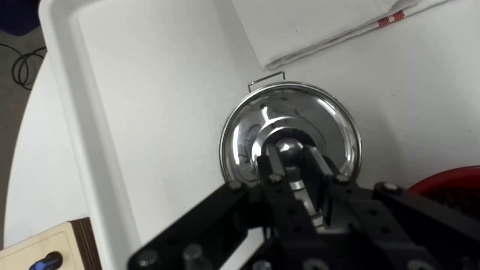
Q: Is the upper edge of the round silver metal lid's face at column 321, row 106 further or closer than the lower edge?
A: Further.
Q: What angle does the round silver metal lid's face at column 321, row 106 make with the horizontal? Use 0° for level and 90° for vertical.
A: 2°.
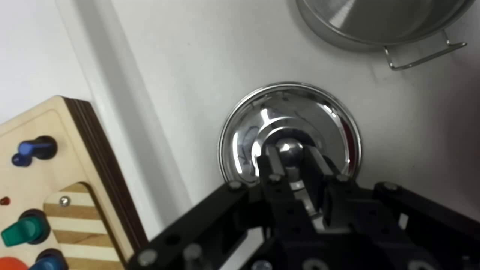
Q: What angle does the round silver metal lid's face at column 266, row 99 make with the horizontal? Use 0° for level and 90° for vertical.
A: 1°.
